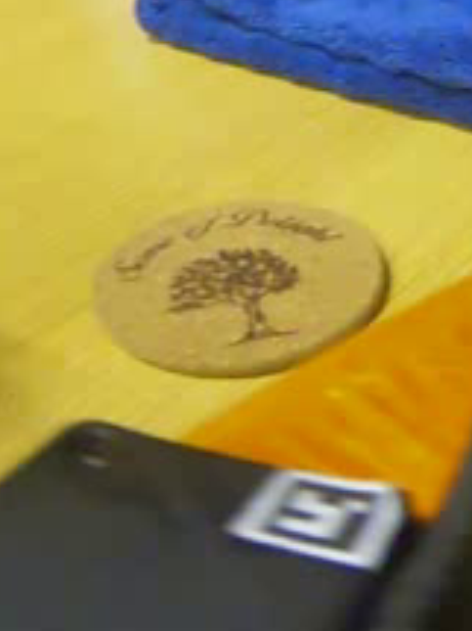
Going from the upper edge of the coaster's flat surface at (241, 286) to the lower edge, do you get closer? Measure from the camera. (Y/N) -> Y
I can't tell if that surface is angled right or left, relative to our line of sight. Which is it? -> Left
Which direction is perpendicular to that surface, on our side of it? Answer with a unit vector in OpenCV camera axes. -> x=-0.28, y=-0.73, z=-0.62
